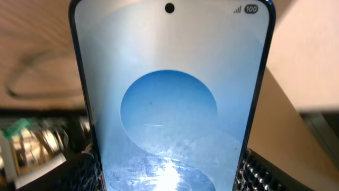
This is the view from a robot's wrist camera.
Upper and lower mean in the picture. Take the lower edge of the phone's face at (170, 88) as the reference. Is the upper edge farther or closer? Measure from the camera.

Closer.

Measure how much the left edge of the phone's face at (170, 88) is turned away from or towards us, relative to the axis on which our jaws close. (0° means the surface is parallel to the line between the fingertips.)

1° away from us.

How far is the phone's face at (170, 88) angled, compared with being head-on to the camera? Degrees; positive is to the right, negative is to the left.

-1

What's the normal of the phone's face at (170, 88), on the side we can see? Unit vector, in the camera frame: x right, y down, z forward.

x=-0.03, y=0.38, z=-0.92

